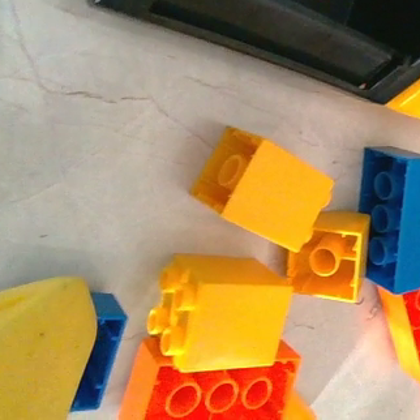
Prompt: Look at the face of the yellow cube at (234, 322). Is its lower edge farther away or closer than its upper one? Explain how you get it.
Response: Normal (right, down, forward): [0.37, 0.26, -0.89]
Result: farther away

